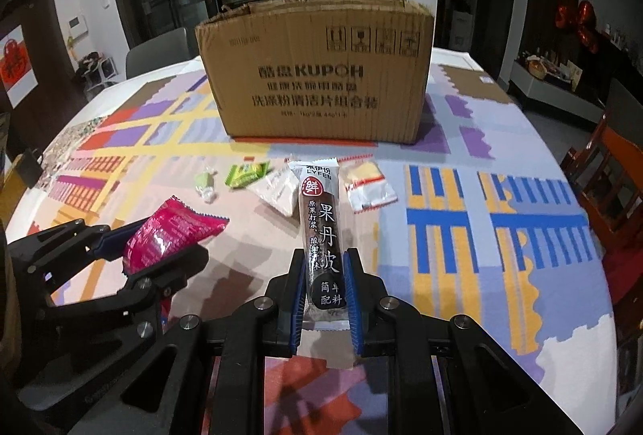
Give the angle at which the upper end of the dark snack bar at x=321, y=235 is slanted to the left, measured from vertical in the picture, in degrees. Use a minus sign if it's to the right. 3
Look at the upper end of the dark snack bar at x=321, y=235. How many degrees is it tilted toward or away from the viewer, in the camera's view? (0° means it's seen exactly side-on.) away by 28 deg
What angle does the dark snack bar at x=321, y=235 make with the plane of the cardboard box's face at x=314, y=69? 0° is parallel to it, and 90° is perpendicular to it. 78 deg
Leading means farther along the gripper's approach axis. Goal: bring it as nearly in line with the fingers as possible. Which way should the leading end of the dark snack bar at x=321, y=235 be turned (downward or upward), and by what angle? turn it down by 39 deg
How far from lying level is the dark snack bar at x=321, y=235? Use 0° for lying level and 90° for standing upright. 5 deg
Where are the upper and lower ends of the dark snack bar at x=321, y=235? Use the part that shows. x=317, y=160 and x=325, y=309
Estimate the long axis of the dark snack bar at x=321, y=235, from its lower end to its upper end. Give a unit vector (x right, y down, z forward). (-0.05, -0.87, 0.49)
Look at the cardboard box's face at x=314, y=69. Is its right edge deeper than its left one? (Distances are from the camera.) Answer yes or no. no
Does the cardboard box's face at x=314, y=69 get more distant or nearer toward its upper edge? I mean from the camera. nearer
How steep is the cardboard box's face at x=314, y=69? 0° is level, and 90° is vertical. 89 deg
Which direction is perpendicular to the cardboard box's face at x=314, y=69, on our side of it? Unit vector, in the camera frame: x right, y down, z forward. (-0.16, 0.83, -0.53)
